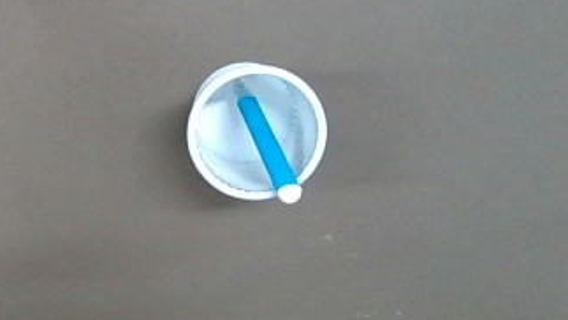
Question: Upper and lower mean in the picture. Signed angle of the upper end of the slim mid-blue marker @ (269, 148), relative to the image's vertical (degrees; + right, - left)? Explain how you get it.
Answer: Ends: upper (244, 96); lower (295, 201)
Result: -26

